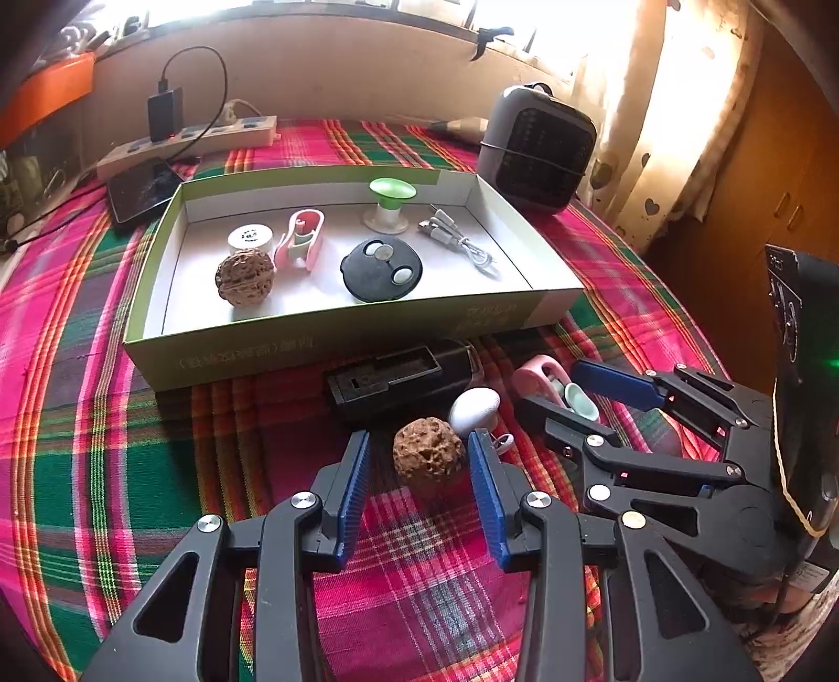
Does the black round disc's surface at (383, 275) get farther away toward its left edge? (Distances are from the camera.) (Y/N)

Y

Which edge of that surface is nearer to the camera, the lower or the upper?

Lower

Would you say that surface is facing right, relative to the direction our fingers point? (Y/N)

N

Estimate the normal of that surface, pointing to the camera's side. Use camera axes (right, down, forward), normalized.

(-0.13, -0.34, -0.93)

